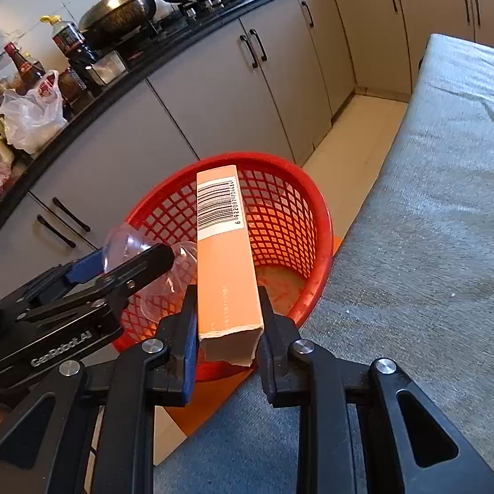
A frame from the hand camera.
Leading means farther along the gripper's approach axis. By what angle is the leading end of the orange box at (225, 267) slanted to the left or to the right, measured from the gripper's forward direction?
Left by 4 degrees.
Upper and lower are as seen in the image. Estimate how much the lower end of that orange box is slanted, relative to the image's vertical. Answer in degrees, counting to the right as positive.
4
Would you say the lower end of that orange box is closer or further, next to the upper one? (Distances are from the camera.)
Closer.
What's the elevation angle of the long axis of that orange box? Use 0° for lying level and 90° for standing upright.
4 degrees.
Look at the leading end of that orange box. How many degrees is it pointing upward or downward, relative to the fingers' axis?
Up by 29 degrees.
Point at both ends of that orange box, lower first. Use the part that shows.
(233, 368) and (217, 166)
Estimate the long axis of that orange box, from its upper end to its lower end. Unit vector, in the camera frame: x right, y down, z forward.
x=0.12, y=0.76, z=-0.64
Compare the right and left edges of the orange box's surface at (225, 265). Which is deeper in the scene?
Left.
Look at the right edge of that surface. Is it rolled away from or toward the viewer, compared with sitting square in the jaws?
Toward.
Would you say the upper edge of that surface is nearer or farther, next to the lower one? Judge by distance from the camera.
Farther.
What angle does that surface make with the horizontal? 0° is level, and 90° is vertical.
13 degrees.
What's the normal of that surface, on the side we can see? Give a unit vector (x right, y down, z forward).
x=-0.15, y=-0.64, z=-0.76
